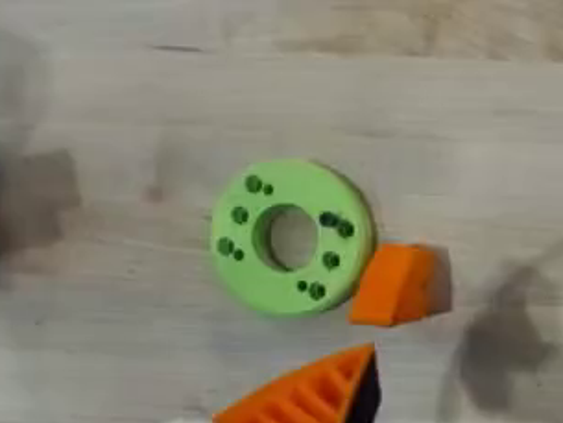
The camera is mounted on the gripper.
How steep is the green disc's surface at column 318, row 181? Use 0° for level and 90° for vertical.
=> 0°
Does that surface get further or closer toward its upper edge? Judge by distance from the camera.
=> Further
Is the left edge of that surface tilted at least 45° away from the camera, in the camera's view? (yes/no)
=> No
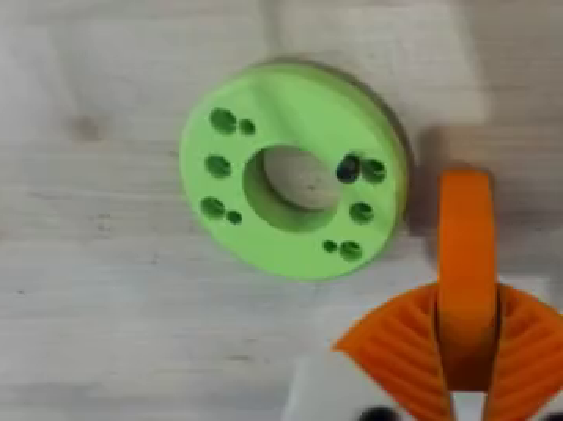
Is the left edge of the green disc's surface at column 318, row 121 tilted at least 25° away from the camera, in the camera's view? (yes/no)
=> No
